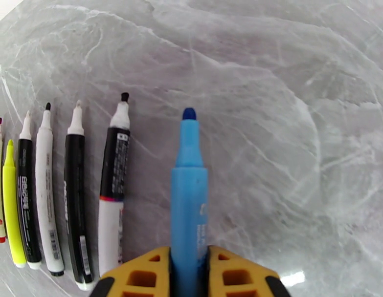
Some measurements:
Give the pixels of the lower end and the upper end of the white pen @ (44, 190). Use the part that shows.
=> (57, 276) and (49, 103)
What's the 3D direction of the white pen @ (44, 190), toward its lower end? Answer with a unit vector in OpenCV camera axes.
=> x=0.07, y=0.98, z=-0.18
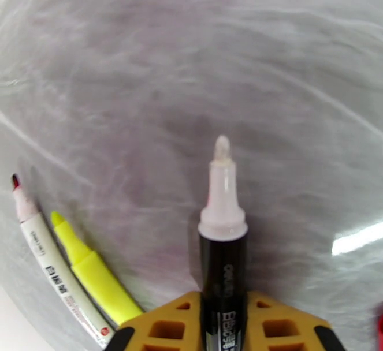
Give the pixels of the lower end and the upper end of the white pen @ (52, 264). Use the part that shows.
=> (109, 343) and (14, 174)
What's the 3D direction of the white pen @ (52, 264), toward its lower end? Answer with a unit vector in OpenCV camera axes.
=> x=0.33, y=0.93, z=0.16
